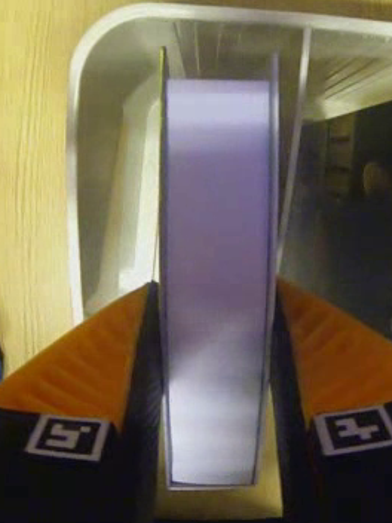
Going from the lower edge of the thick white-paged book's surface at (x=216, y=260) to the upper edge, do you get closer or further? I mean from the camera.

Closer

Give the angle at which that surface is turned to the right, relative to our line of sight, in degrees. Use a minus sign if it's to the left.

4

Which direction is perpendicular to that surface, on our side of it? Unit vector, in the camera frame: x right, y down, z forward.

[0.02, 0.24, -0.97]

